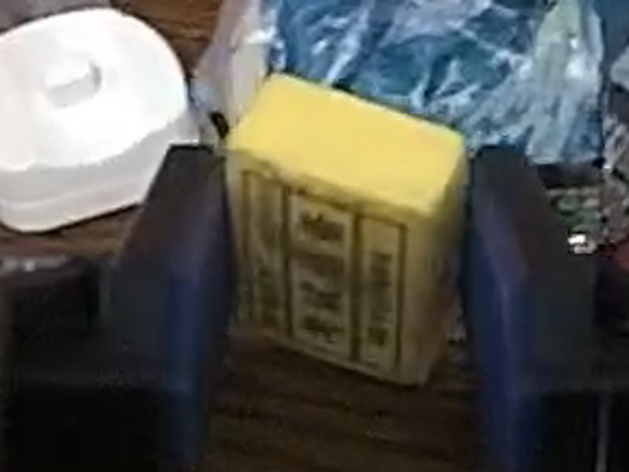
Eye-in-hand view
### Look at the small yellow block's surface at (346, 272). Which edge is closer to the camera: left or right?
Right

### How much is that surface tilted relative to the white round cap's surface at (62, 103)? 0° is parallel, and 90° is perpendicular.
82°

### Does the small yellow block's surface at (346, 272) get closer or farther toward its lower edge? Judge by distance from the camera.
Farther

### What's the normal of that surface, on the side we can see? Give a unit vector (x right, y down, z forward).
x=-0.44, y=0.66, z=-0.62

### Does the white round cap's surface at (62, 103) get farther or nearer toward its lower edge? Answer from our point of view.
Nearer

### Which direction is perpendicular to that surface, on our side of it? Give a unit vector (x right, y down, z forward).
x=-0.02, y=-0.58, z=-0.82

